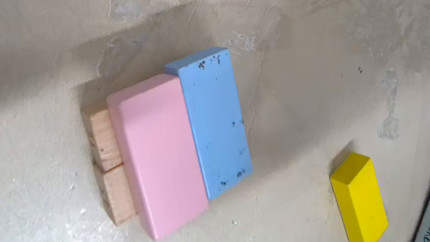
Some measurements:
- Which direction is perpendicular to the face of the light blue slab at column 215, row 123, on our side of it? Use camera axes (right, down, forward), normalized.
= [0.60, 0.19, -0.78]
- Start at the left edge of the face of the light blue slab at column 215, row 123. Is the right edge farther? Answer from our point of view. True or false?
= True
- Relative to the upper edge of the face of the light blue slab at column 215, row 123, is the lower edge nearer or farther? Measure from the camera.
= Farther
